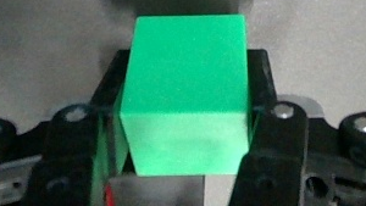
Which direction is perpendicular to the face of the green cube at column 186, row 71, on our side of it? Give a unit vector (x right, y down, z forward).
[-0.07, -0.56, -0.82]
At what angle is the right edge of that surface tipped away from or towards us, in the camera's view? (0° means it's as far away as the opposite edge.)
towards us by 5 degrees
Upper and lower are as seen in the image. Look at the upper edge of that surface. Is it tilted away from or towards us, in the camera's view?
away from us
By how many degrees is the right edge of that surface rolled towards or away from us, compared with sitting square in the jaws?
0 degrees
